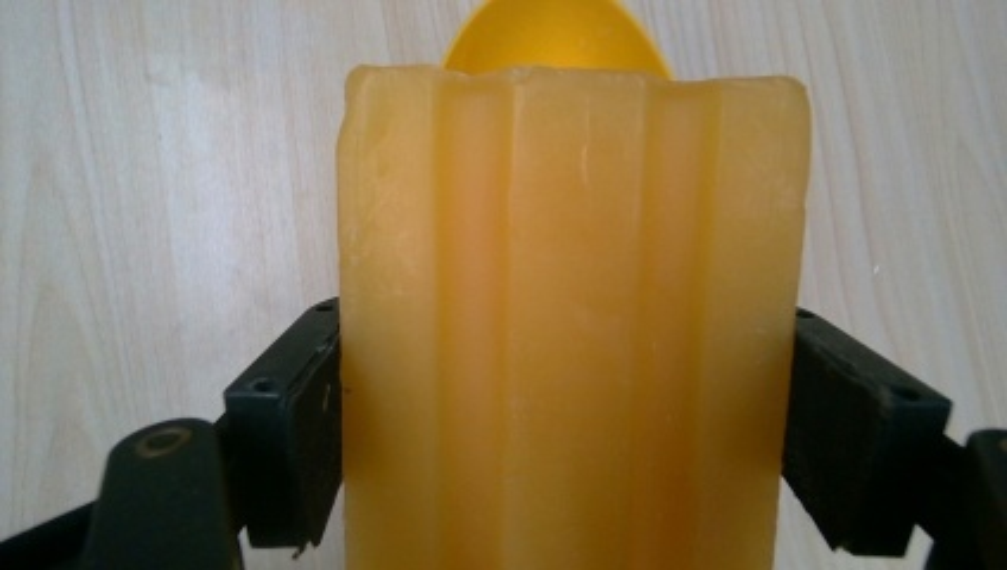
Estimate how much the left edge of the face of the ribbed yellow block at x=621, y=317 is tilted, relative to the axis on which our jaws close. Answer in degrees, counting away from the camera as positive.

-4

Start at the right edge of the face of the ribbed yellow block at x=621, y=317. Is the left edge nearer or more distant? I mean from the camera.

nearer

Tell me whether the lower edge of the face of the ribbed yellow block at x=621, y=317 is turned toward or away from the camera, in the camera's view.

away from the camera

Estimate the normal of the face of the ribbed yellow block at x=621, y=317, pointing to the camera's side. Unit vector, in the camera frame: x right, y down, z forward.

[0.07, 0.10, -0.99]

